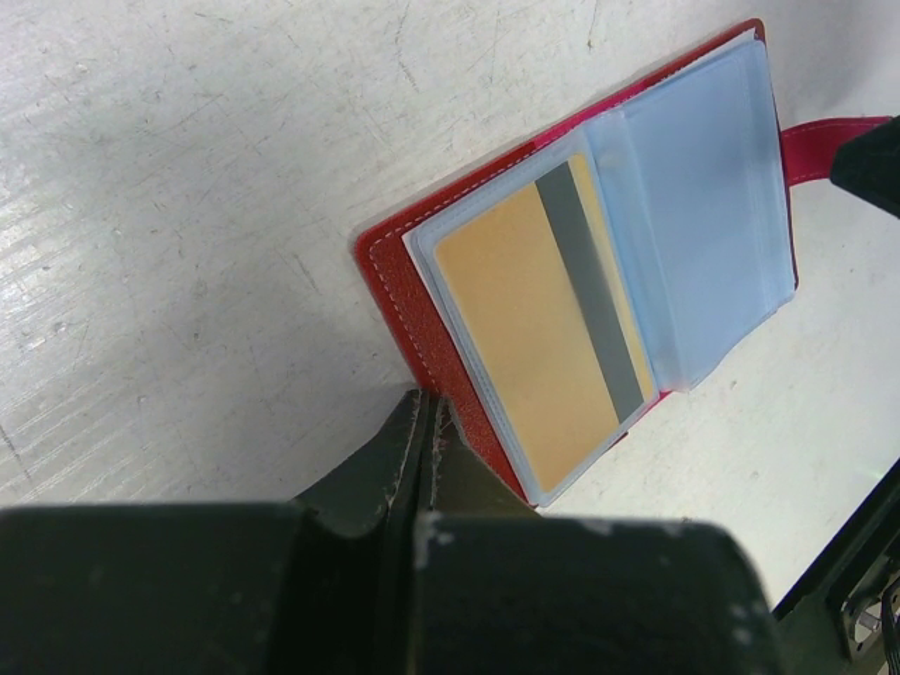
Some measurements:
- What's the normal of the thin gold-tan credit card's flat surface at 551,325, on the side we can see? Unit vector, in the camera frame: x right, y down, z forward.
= x=0.49, y=0.18, z=-0.85
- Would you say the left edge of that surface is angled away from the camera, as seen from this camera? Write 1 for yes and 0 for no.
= 0
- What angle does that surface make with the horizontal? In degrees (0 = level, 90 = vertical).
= 2°
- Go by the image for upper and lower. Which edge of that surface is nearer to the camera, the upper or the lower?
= Upper
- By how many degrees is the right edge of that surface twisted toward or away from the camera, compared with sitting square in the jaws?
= 30° away
